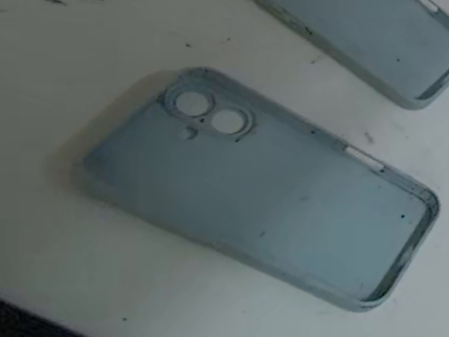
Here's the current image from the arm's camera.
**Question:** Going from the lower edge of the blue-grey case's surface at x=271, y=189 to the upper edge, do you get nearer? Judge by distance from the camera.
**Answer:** no

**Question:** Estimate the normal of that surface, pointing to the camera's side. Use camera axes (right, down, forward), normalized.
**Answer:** (0.23, -0.47, -0.85)

